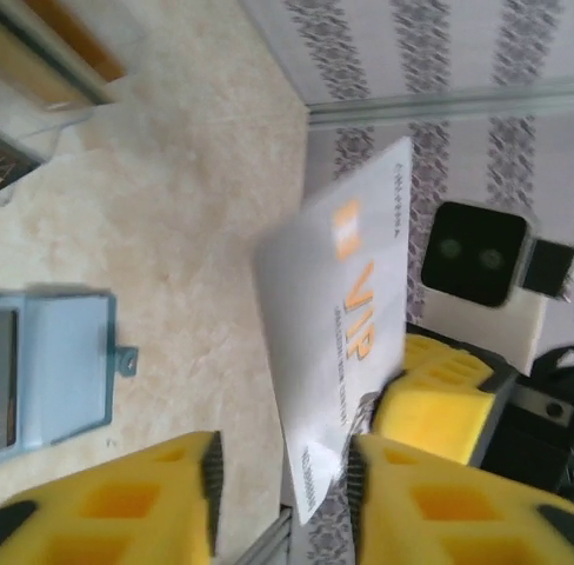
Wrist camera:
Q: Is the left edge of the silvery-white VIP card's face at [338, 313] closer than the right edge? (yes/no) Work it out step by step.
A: Normal (right, down, forward): (0.78, 0.28, -0.56)
Result: Yes.
